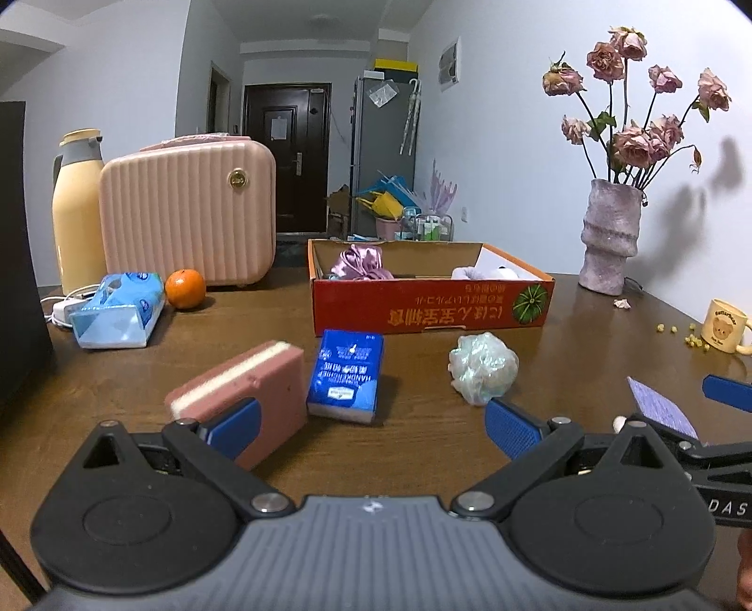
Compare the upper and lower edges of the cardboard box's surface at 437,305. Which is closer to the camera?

Upper.

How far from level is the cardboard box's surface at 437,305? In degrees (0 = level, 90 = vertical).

87°.

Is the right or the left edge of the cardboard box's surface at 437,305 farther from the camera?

Right.

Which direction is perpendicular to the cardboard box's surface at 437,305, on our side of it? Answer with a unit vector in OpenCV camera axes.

(0.19, 0.43, -0.88)

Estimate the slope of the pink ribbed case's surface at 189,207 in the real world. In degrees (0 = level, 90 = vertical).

89°.

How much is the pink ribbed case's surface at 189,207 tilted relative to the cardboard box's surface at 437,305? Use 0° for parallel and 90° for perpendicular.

3°.

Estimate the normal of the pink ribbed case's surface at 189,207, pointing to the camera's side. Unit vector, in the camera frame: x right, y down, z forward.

(0.20, 0.37, -0.91)

